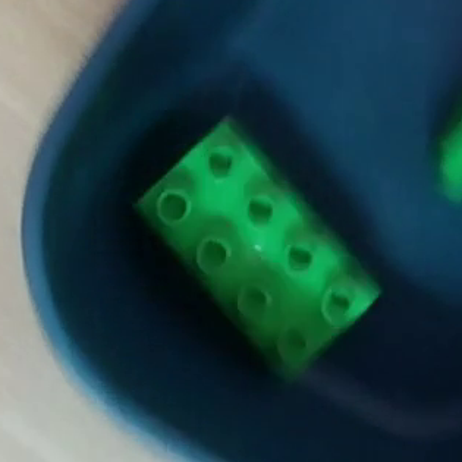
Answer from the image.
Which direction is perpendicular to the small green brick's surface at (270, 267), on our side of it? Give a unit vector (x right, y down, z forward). (-0.13, 0.22, -0.97)
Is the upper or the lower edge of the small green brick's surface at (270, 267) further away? lower
